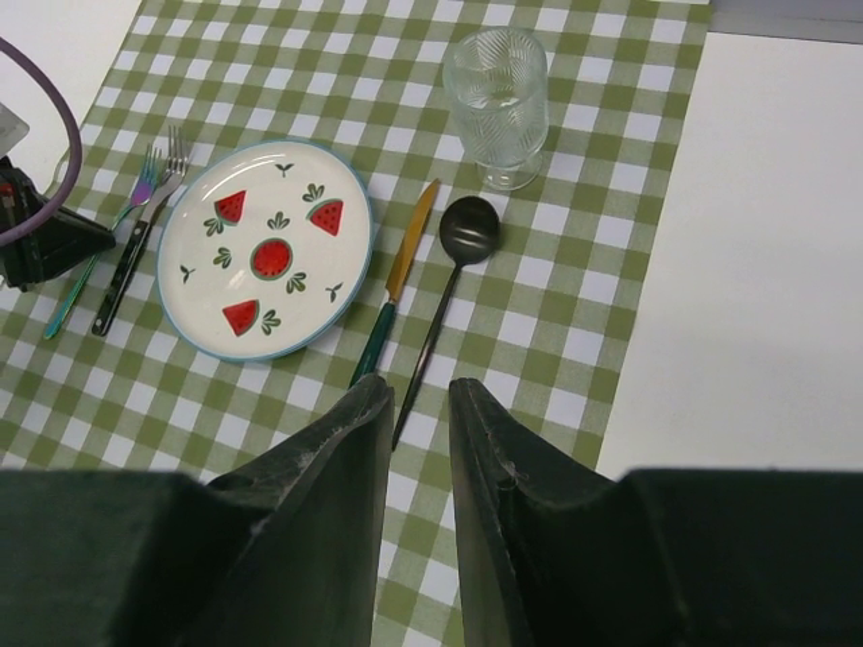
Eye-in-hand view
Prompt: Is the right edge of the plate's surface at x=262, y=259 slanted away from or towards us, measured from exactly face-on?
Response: Towards us.

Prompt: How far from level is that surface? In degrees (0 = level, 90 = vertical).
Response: 0 deg.

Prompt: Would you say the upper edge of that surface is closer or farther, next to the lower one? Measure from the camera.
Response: Farther.

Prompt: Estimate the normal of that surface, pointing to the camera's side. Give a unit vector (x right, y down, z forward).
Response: (-0.21, -0.26, -0.94)

